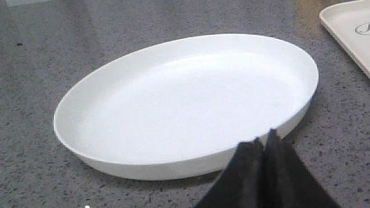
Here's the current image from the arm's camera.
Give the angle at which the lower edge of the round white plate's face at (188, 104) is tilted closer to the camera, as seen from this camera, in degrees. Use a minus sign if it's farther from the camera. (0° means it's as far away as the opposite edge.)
61
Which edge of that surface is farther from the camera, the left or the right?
left
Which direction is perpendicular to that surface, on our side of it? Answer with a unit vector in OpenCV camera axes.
[-0.21, -0.86, -0.47]
